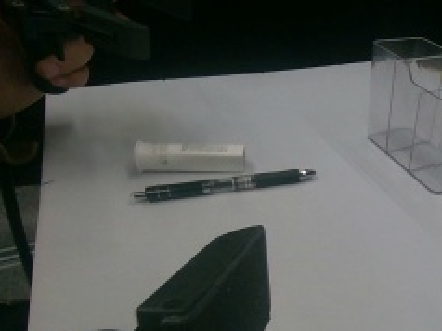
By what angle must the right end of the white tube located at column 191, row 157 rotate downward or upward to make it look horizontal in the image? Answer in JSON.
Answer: {"turn": "up", "degrees": 2}
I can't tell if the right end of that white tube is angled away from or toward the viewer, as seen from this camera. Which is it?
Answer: Toward.
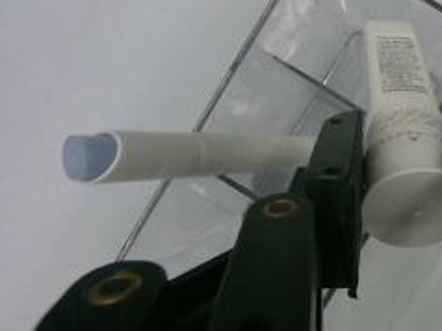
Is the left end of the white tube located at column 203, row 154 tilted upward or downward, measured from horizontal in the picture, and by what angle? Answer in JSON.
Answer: {"direction": "down", "degrees": 1}
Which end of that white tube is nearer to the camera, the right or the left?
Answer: Left.
